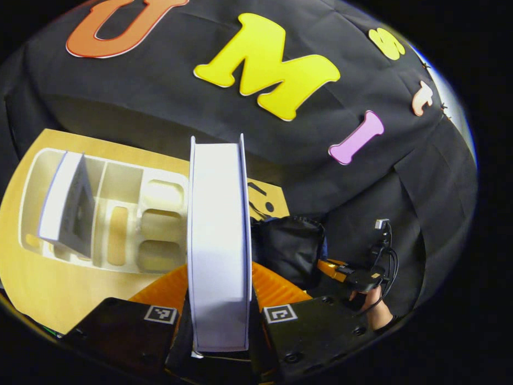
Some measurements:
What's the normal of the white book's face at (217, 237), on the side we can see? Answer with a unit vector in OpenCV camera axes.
x=0.22, y=-0.32, z=-0.92
